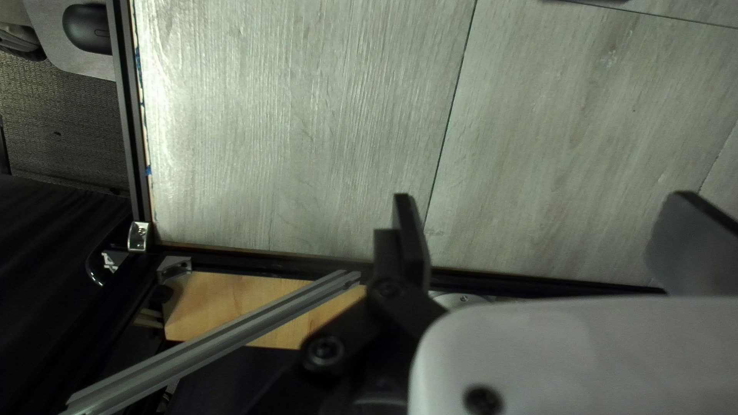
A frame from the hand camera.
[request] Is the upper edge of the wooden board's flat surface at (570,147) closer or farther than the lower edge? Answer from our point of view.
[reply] closer
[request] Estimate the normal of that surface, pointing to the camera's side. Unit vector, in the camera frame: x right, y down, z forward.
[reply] [0.04, 0.46, -0.89]
